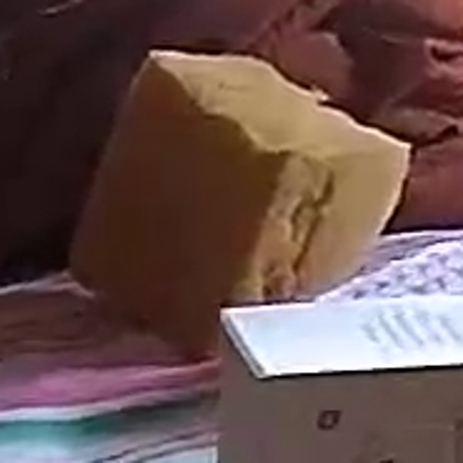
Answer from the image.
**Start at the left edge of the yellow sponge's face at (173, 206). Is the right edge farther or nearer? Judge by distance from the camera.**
Nearer.

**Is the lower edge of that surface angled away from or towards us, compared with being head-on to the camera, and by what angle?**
Away by 8°.

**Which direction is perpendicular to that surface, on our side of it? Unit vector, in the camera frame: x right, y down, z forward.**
(-0.70, 0.11, -0.70)

